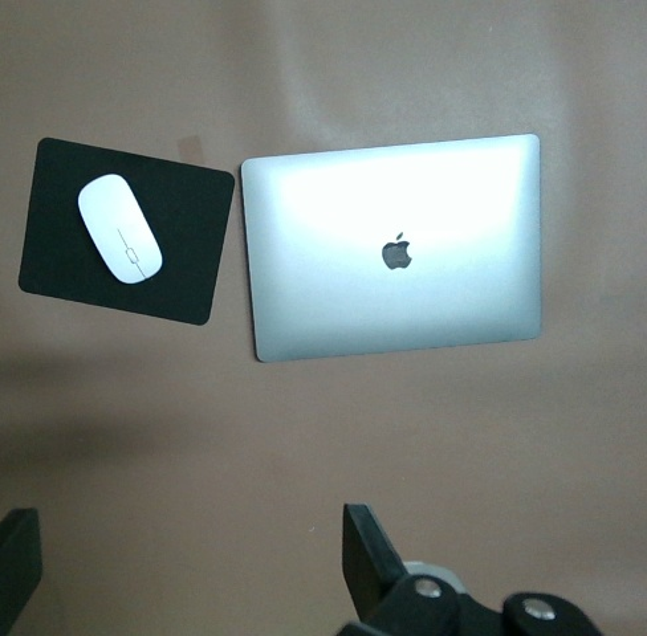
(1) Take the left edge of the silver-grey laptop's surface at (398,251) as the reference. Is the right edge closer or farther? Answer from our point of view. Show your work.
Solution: Normal (right, down, forward): [0.17, 0.13, -0.98]
Result: Farther.
